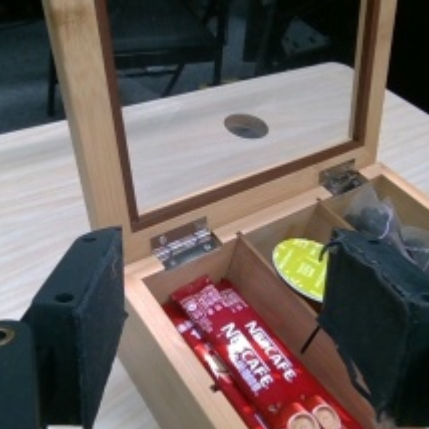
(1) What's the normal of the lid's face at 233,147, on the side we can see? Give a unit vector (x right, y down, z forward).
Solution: x=0.61, y=0.24, z=-0.76
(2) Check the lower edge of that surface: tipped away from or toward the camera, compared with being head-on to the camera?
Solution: Away
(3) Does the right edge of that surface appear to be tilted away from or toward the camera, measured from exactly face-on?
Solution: Away
